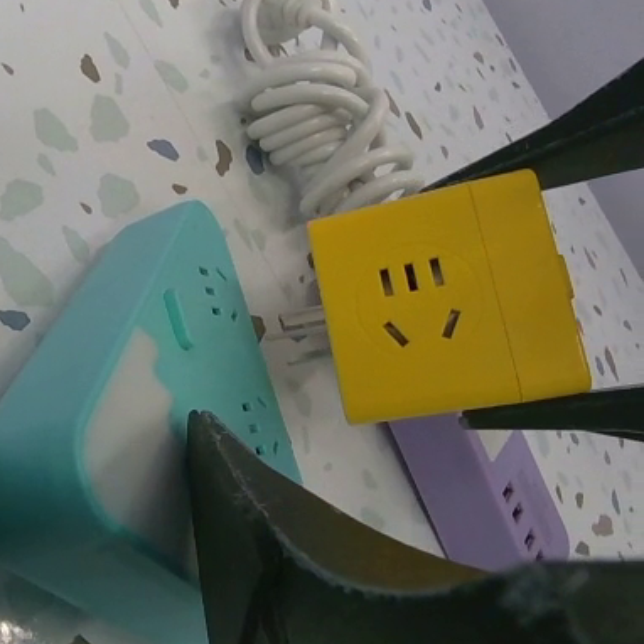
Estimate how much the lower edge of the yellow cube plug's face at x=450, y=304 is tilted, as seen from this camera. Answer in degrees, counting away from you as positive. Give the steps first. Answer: Normal (right, down, forward): [-0.12, -0.09, -0.99]
Result: -7
